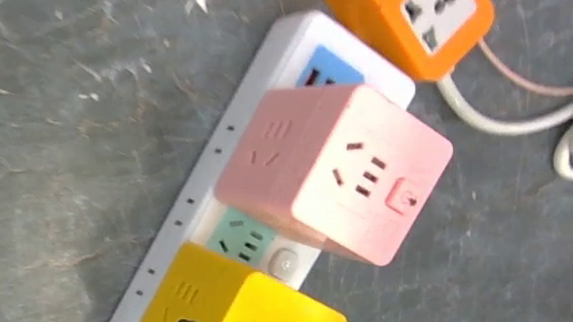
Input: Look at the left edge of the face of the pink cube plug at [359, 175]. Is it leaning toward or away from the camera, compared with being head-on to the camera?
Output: toward
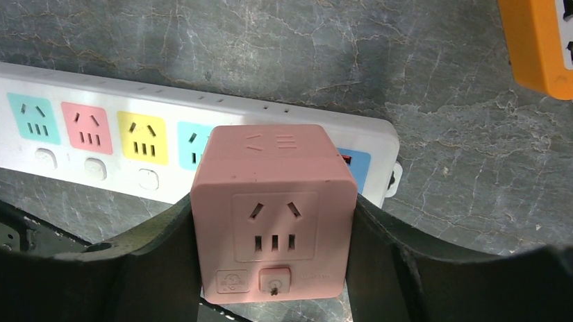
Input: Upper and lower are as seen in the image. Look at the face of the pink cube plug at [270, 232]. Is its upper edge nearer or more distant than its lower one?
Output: nearer
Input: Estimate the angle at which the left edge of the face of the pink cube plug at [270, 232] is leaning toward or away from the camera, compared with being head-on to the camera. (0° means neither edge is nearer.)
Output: 4° toward
